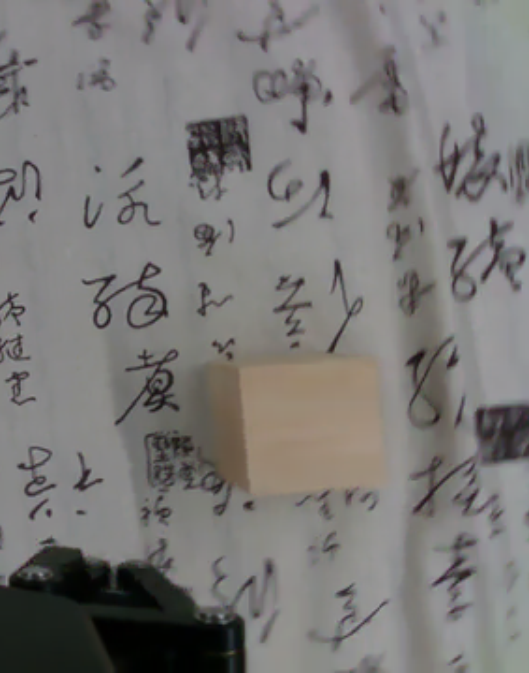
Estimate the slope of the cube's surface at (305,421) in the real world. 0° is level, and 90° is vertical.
2 degrees
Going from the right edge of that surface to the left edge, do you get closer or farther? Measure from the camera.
closer
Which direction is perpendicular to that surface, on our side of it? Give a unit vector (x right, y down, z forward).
x=0.31, y=-0.01, z=-0.95
